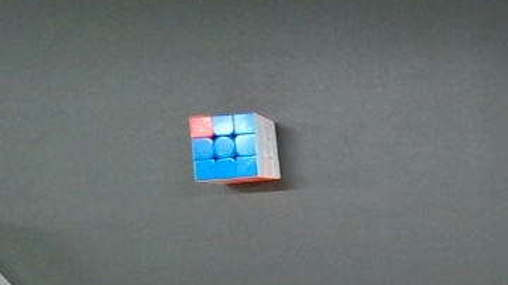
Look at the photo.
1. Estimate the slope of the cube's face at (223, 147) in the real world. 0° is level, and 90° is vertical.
1°
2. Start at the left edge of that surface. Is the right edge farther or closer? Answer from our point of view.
Closer
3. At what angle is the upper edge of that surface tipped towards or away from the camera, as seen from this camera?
Away by 6°
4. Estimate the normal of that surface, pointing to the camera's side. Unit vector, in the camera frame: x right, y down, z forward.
(-0.33, -0.11, -0.94)
